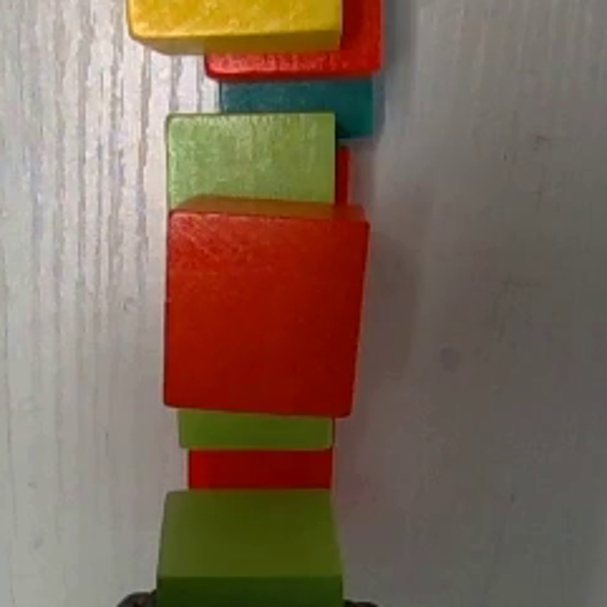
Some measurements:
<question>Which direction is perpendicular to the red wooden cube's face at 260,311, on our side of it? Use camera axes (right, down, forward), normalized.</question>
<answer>(-0.01, 0.17, -0.99)</answer>
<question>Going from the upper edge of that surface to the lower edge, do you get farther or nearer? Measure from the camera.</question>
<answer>Farther</answer>
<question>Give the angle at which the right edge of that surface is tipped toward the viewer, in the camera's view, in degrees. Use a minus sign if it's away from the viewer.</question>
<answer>3</answer>
